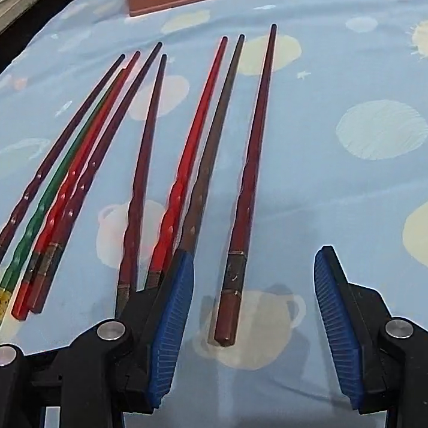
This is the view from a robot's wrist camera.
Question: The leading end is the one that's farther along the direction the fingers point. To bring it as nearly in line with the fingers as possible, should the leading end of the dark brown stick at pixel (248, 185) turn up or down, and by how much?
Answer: turn it 34 deg down

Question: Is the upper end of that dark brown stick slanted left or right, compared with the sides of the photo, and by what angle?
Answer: 9 deg right

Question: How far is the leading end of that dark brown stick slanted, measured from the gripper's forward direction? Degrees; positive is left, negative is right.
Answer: -8

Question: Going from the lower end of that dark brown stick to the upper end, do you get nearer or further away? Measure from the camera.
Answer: further away

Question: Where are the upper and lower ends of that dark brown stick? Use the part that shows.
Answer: (274, 24) and (222, 345)

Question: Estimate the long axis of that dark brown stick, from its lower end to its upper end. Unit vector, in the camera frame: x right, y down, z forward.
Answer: (0.18, -0.83, 0.53)

